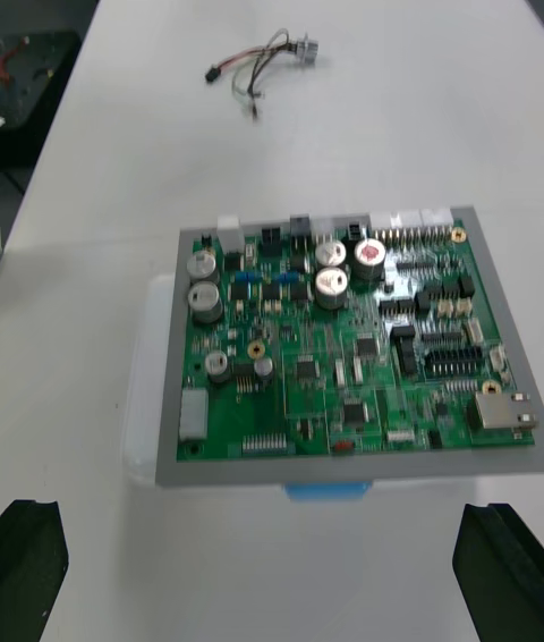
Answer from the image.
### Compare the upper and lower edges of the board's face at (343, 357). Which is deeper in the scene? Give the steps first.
Normal (right, down, forward): (-0.10, -0.46, -0.88)
Result: the upper edge

